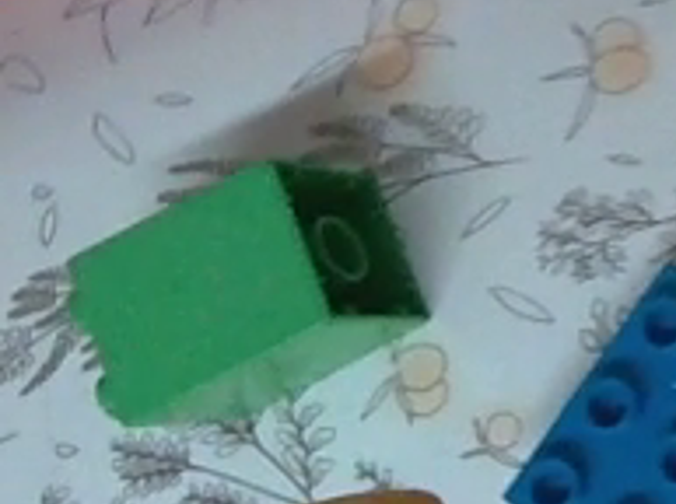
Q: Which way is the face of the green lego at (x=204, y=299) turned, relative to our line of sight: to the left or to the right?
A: left
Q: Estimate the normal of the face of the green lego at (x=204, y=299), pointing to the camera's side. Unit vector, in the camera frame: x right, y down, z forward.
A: x=-0.54, y=-0.06, z=-0.84
